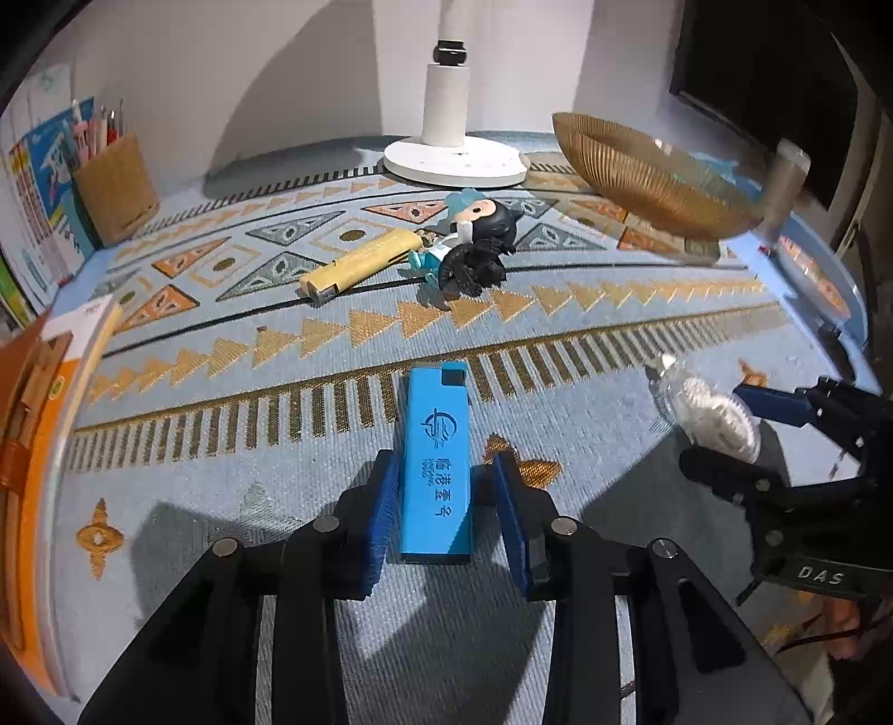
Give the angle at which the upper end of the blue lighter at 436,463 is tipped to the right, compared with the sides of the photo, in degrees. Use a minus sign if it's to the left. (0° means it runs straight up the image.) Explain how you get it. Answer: Ends: upper 434,362; lower 438,564
Result: -1
